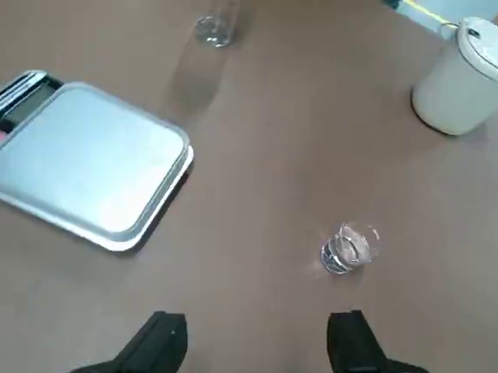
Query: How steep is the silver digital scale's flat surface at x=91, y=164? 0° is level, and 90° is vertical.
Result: 3 degrees
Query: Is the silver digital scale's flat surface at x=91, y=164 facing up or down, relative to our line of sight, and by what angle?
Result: 31 degrees up
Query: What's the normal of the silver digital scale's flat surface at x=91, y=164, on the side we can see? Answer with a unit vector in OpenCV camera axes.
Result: x=0.23, y=-0.46, z=-0.86
